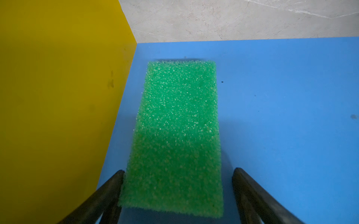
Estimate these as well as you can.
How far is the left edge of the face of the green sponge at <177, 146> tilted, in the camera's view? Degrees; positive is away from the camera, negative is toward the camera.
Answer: 6
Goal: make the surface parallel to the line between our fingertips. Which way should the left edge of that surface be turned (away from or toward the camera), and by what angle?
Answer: Turn it 6 degrees toward the camera.
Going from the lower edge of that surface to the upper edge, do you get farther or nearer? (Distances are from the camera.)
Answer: Farther.
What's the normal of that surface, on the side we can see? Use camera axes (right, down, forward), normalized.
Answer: (-0.09, -0.38, -0.92)
